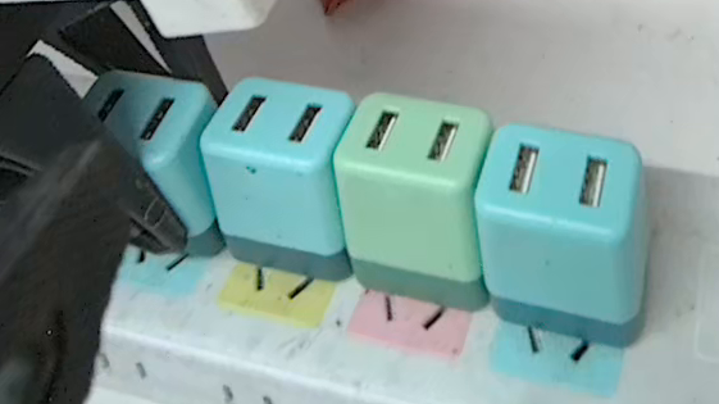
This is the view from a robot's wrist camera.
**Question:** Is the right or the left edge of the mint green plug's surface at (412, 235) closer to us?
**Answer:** The right edge

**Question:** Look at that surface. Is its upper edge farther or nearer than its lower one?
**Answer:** Nearer

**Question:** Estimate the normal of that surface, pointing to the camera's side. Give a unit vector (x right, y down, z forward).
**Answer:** x=-0.41, y=0.74, z=-0.53

